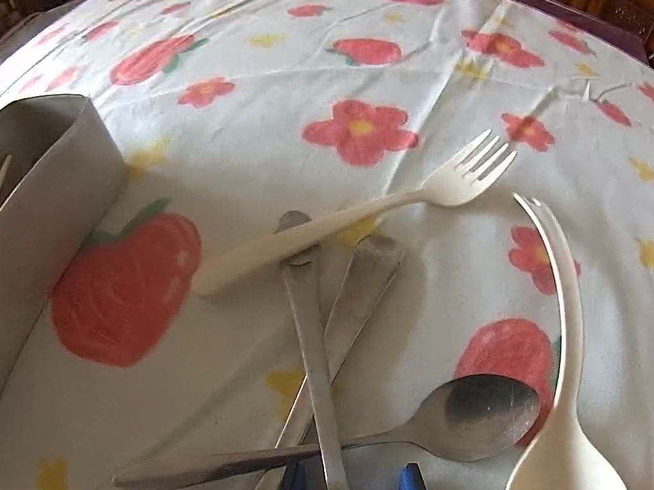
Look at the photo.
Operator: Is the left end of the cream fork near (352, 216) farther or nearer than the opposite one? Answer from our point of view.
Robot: nearer
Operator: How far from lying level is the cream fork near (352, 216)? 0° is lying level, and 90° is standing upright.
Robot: 1°
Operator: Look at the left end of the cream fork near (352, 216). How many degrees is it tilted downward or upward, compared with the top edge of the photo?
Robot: 21° downward
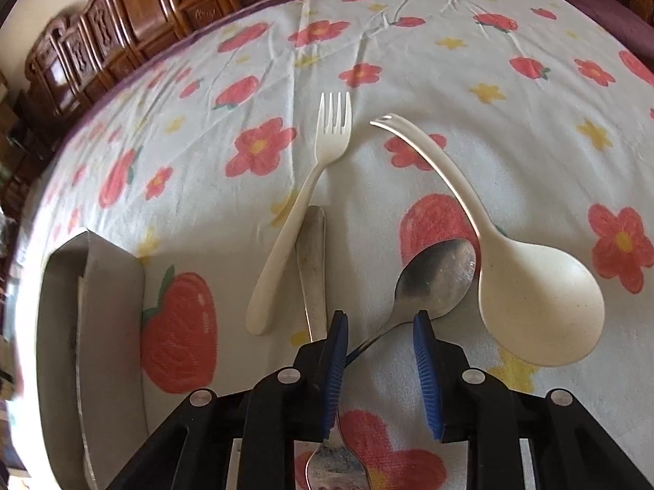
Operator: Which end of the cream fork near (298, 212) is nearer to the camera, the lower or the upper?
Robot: the lower end
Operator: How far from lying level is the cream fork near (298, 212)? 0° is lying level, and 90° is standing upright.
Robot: 0°
